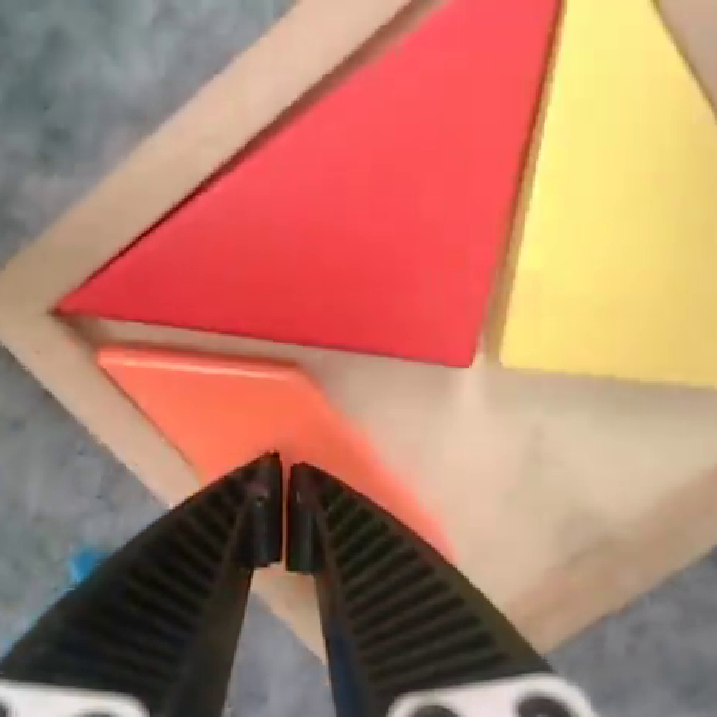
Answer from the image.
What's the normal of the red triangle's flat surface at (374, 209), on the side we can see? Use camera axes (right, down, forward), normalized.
x=0.11, y=0.32, z=-0.94

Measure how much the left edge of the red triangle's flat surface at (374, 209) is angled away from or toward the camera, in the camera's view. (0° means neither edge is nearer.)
toward by 8 deg

